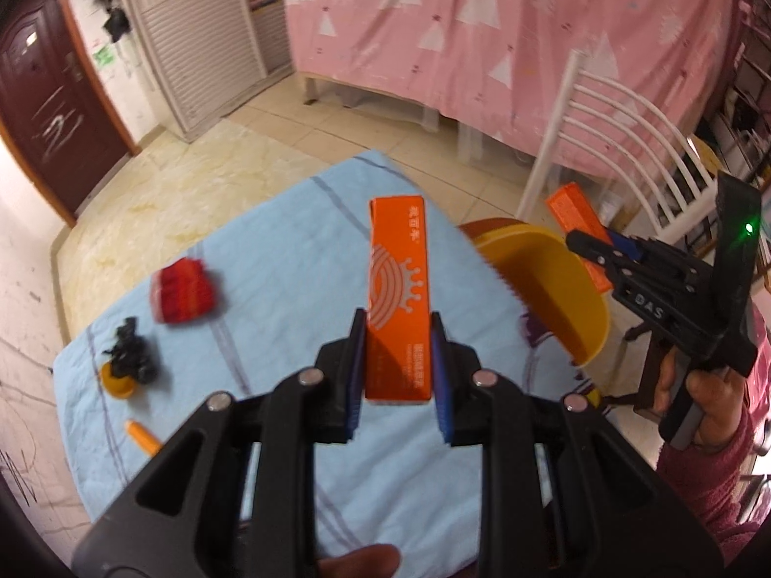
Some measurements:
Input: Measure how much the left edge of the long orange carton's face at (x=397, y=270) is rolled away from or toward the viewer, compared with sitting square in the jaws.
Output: Away by 3°
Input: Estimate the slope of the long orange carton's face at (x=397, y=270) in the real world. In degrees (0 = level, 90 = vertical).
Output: 2°
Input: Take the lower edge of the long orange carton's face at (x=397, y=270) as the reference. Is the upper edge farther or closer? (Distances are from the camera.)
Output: Farther
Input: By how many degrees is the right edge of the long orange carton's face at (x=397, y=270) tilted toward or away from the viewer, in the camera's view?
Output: Toward by 2°
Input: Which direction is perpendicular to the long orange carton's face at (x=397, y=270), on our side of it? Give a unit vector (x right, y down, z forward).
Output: (-0.07, -0.42, -0.91)
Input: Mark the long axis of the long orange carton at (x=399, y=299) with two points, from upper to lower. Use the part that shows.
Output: (x=398, y=196) and (x=399, y=402)
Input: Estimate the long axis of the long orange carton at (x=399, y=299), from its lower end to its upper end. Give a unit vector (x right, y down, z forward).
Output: (0.02, -0.92, 0.40)
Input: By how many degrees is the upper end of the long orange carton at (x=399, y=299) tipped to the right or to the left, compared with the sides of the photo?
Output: 0°
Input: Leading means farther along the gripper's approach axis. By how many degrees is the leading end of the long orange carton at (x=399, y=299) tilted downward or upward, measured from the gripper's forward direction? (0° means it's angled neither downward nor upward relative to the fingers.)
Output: Up by 44°
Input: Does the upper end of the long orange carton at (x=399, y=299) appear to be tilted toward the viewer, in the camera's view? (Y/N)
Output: N
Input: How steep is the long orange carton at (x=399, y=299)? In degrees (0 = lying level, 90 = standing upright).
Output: 3°
